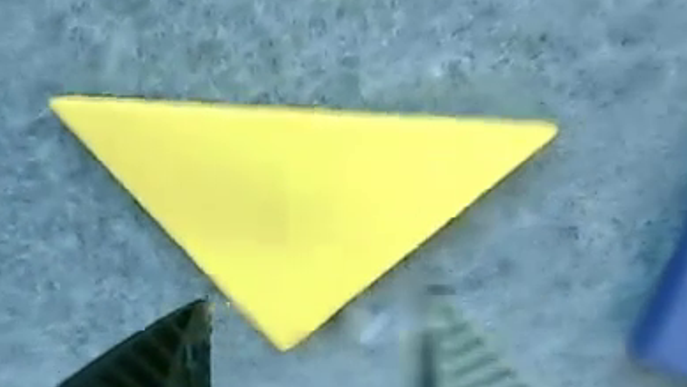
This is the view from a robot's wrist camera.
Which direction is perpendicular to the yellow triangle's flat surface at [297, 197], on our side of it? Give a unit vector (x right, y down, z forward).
[-0.05, 0.27, -0.96]
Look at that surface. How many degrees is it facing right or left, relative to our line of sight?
6° left
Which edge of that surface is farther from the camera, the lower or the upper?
the lower edge
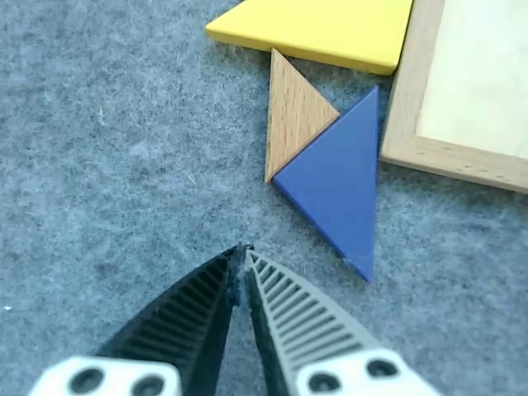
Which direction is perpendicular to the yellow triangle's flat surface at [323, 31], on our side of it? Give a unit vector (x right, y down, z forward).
[-0.09, -0.08, -0.99]
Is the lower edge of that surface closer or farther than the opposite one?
closer
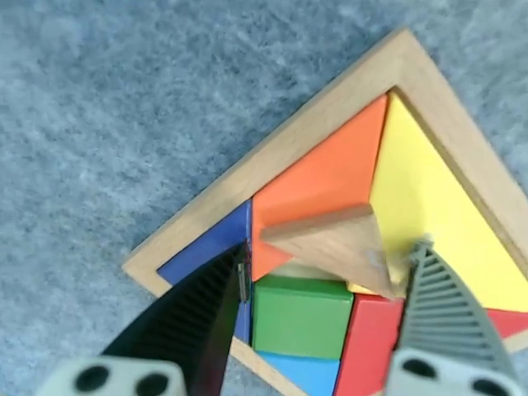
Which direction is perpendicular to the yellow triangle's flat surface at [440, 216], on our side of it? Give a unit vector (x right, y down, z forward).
[-0.09, 0.48, -0.87]
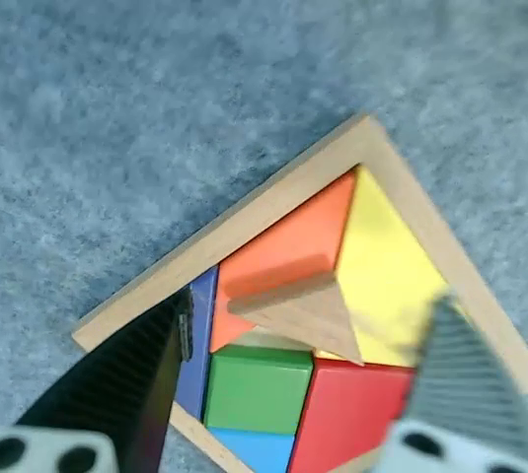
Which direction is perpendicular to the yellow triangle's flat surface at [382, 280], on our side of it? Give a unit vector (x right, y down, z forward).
[0.10, 0.40, -0.91]
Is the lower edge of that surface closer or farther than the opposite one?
farther
